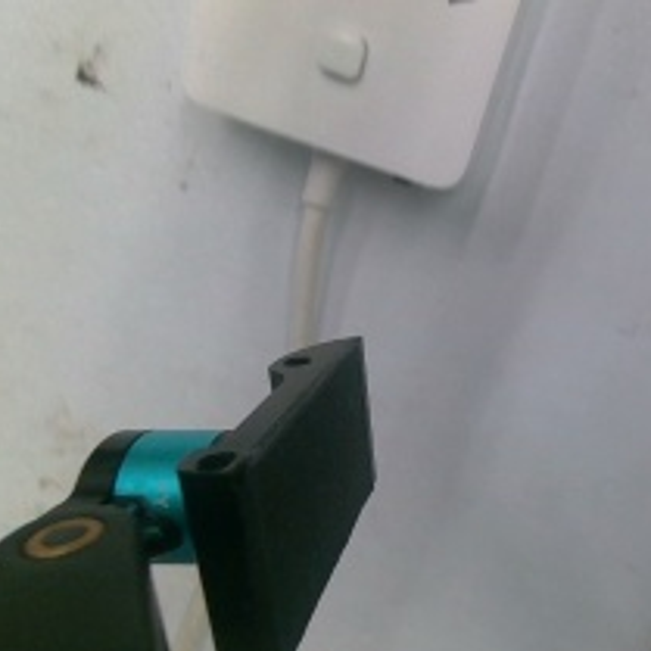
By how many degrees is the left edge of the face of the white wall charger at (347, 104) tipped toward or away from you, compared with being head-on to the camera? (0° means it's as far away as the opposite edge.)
Away by 12 deg
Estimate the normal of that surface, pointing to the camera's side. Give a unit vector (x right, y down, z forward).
x=-0.24, y=0.17, z=-0.95
